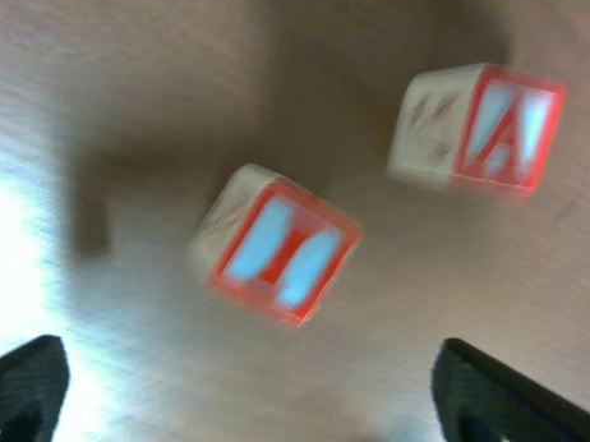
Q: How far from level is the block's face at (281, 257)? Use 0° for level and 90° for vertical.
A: 2 deg
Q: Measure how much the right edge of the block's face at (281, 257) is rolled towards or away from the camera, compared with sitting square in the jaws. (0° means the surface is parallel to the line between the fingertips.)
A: Away from the camera by 12 deg
